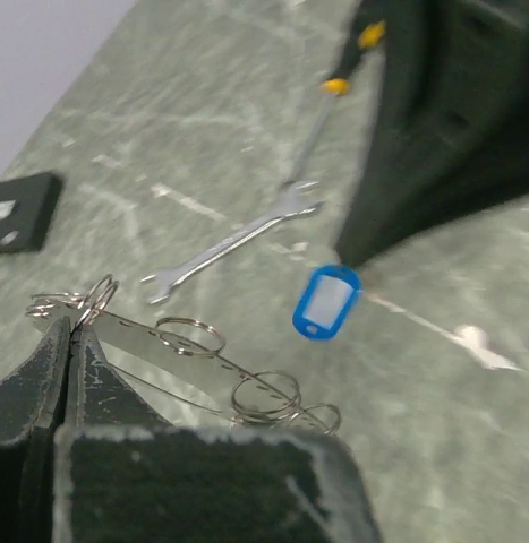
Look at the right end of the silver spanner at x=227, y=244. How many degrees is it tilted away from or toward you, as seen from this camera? toward me by 7 deg
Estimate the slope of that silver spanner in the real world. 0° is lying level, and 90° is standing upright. 1 deg
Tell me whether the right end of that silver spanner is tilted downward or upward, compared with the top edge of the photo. upward
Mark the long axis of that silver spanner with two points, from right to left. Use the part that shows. x=319, y=187 and x=143, y=296
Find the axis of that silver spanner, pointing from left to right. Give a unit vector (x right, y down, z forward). (0.85, -0.52, -0.08)
